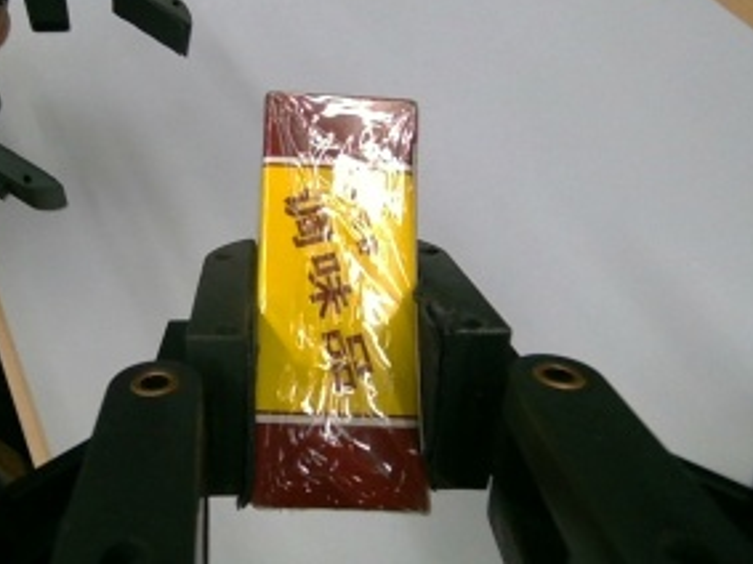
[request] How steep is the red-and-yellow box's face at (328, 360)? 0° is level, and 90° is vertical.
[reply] 11°
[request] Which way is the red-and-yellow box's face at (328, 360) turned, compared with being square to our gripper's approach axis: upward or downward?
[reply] up
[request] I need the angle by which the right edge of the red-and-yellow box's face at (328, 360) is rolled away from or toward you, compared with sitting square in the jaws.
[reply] 0°
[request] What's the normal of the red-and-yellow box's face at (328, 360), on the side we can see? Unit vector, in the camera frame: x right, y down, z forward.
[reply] [0.18, -0.21, -0.96]
